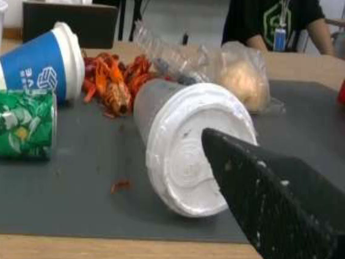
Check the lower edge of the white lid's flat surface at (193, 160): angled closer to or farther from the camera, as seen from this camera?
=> Farther
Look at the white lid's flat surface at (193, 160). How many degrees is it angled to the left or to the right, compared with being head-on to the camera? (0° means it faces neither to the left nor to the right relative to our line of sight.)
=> Right by 20 degrees
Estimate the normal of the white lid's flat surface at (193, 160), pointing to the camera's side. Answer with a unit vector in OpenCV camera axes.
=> [0.28, 0.22, -0.93]
